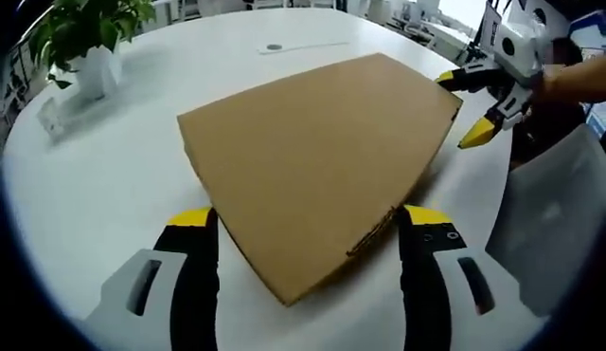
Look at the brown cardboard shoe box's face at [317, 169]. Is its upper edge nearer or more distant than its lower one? More distant.
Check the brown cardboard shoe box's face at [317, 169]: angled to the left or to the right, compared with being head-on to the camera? Right.
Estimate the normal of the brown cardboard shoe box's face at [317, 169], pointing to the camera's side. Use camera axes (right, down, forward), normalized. (0.09, -0.54, -0.84)
